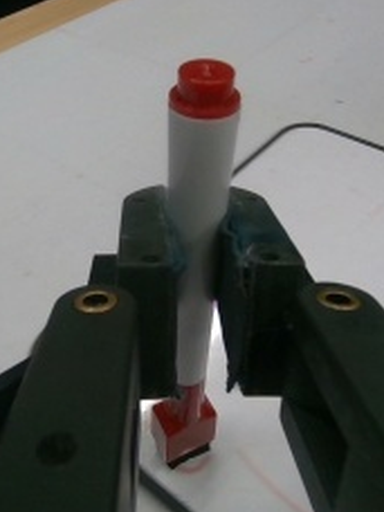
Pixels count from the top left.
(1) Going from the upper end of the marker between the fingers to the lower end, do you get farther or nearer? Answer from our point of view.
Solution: farther
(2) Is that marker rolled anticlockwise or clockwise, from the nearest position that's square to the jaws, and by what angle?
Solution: 1 deg clockwise
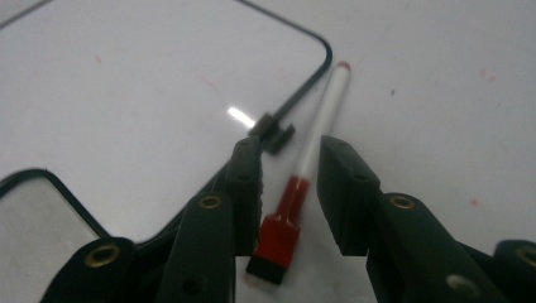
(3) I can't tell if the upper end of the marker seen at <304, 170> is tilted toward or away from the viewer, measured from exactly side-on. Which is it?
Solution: away from the viewer
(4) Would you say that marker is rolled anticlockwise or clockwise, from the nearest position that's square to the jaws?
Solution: clockwise
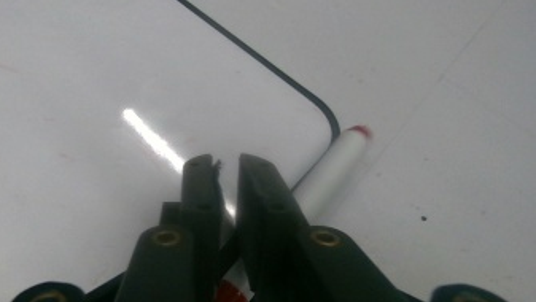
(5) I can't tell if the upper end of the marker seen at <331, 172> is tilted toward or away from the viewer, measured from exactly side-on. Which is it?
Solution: away from the viewer
